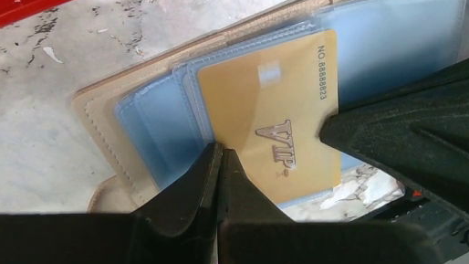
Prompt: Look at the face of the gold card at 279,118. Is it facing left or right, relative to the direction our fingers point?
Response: right

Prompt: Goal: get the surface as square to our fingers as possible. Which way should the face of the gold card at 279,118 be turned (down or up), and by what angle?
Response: turn it down by 16 degrees

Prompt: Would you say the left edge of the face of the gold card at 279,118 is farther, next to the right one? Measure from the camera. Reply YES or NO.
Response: NO

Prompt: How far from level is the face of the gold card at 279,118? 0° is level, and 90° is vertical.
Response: 6 degrees

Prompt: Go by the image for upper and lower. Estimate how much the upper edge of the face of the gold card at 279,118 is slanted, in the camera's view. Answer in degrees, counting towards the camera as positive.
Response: 37

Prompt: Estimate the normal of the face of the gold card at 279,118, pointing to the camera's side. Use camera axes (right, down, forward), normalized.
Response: (0.27, 0.59, -0.76)

